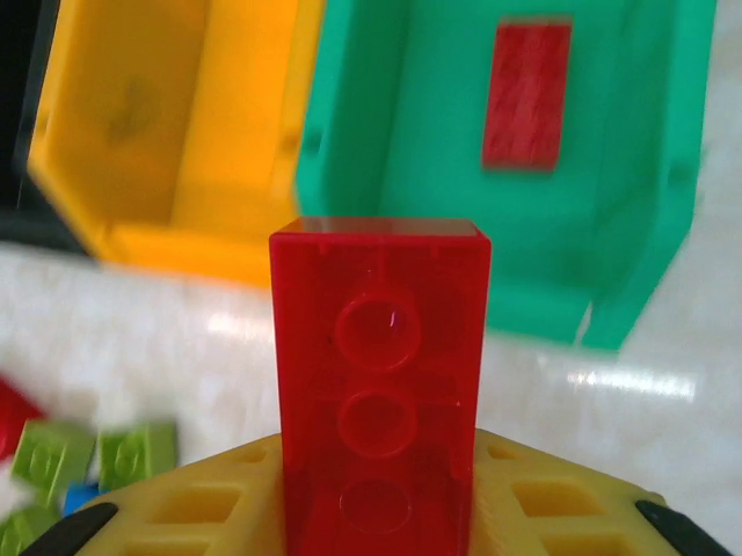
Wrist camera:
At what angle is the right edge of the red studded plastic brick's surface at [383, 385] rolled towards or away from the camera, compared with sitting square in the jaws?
towards the camera by 4°

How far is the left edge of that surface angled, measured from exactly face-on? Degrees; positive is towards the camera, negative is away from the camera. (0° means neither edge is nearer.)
-2

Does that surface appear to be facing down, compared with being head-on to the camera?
yes

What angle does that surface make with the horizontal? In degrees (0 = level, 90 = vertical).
19°

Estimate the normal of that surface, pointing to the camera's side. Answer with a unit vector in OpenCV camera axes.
[-0.06, 0.19, -0.98]

